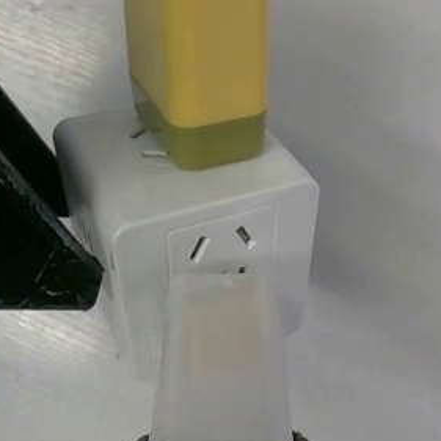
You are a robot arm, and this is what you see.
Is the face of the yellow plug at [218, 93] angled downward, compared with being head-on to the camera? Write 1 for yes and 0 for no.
1
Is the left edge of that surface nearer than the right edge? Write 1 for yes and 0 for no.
1
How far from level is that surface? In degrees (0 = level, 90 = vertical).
38°
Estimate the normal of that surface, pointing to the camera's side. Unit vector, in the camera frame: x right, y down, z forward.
x=0.30, y=0.51, z=-0.81
